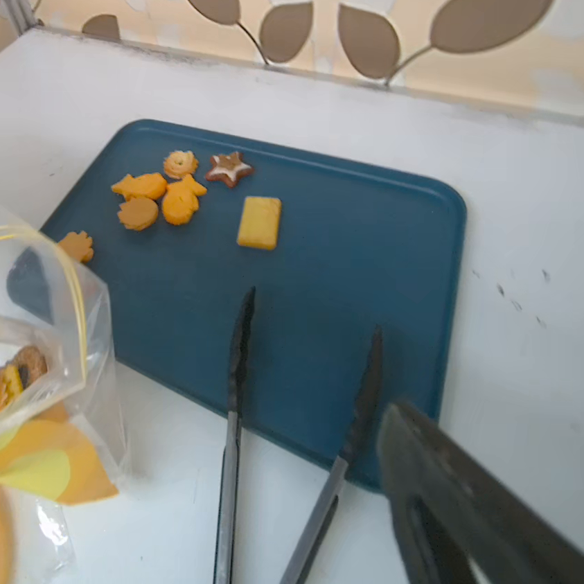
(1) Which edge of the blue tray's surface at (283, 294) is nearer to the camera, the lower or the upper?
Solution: the lower edge
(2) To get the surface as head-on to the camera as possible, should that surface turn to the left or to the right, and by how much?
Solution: 0°
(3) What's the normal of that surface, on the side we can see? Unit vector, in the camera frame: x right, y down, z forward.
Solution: (0.01, -0.54, -0.84)
